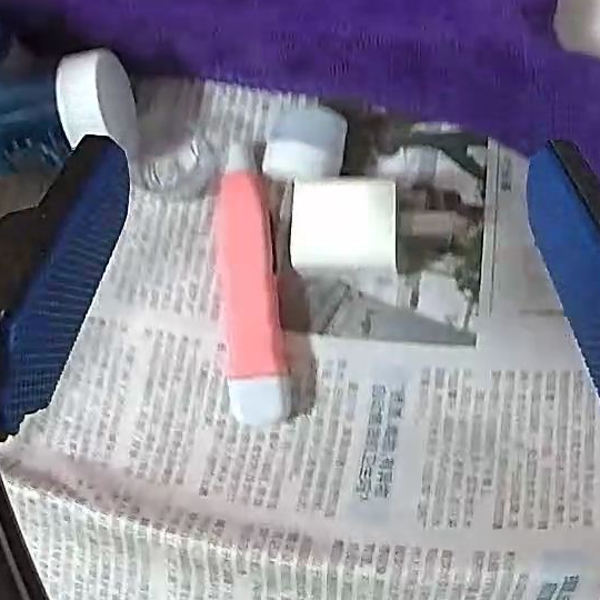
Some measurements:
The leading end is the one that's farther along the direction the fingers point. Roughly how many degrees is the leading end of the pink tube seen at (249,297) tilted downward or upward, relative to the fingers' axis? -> Up by 37°
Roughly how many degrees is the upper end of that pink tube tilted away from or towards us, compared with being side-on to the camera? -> Away by 12°
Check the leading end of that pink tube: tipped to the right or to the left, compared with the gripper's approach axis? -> Left
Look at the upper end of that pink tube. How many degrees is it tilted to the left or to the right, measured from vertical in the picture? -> Left by 7°
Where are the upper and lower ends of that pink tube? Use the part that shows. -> (235,168) and (265,425)
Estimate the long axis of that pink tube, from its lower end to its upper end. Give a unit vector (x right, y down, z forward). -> x=-0.13, y=-0.97, z=0.18
